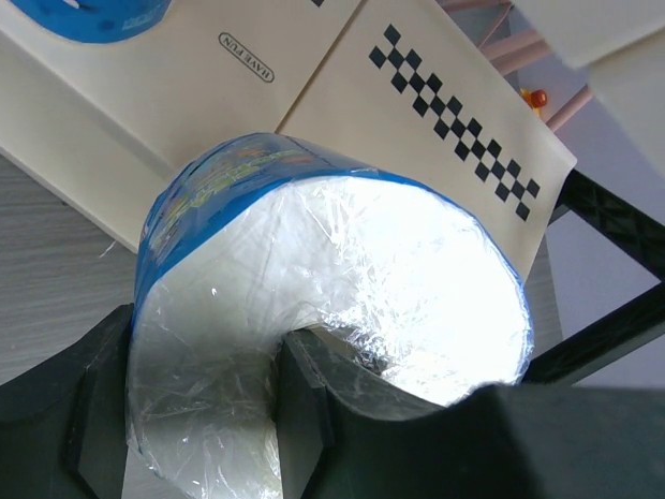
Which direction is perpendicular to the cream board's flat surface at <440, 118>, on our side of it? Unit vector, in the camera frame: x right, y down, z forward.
x=0.60, y=-0.12, z=-0.79
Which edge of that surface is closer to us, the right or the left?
left
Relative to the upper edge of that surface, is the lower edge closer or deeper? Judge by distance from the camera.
closer
